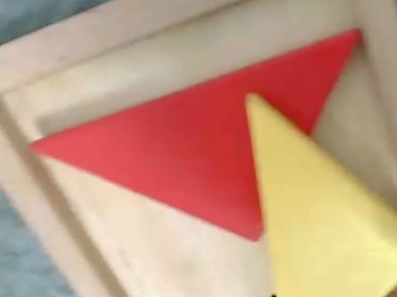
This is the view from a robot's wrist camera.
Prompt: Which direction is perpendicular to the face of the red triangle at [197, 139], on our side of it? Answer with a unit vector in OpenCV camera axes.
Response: (-0.25, 0.31, -0.92)

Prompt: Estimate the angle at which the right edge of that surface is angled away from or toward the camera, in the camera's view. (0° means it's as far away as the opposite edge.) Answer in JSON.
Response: {"direction": "toward", "degrees": 15}

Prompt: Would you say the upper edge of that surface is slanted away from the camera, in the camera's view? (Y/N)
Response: N

